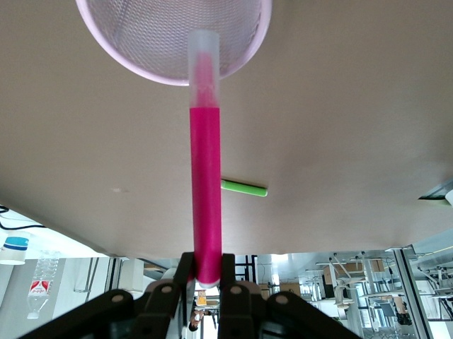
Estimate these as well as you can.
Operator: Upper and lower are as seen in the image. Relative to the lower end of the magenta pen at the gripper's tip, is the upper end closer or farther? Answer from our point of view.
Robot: closer
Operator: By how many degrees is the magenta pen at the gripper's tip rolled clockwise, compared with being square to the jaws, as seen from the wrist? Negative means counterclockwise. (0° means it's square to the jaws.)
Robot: 0
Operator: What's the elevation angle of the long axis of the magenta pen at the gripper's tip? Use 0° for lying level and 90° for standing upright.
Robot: 52 degrees
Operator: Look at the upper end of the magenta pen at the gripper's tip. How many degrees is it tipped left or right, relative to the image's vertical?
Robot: left by 1 degree
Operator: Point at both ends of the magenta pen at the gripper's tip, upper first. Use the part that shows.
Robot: (x=203, y=29) and (x=209, y=287)
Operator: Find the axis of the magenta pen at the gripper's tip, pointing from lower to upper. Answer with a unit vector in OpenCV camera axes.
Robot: (-0.01, -0.99, -0.17)
